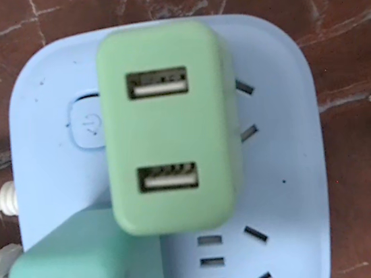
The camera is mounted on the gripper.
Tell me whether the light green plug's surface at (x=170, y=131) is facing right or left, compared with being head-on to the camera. Left
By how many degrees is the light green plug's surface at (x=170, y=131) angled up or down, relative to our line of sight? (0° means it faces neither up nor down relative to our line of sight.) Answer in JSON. {"direction": "down", "degrees": 6}
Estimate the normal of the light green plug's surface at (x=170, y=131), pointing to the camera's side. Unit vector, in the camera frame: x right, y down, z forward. (-0.15, 0.12, -0.98)
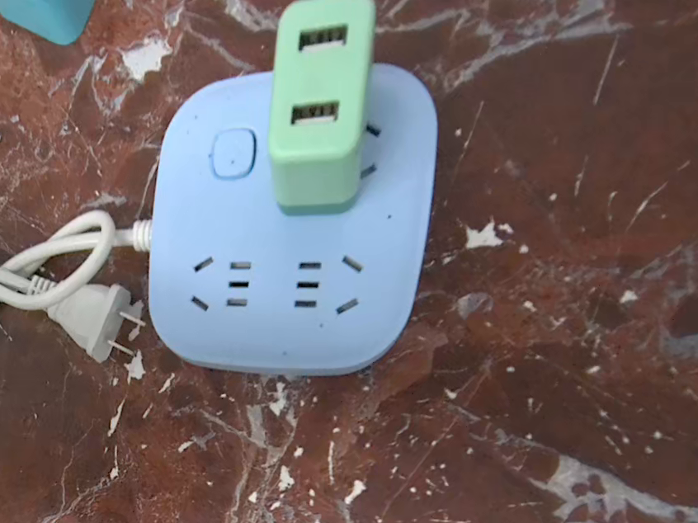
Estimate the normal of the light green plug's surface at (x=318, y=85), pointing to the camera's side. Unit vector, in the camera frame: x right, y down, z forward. (0.00, -0.23, -0.97)
